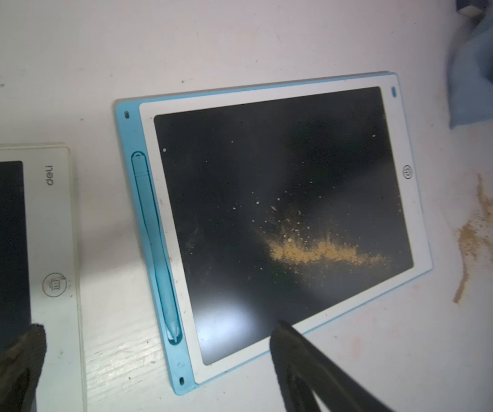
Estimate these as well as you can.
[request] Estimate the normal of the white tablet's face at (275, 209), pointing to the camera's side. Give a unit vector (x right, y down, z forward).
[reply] (0.60, -0.03, -0.80)
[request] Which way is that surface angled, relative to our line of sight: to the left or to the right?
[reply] right
